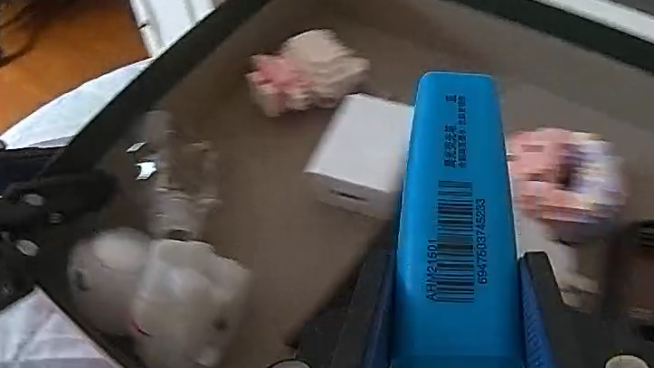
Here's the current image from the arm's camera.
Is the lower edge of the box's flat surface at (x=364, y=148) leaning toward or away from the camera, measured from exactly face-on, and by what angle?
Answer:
38° toward the camera.
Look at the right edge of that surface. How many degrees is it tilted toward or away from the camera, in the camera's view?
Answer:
7° toward the camera.
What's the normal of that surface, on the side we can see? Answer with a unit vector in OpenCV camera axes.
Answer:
[-0.15, -0.57, -0.81]
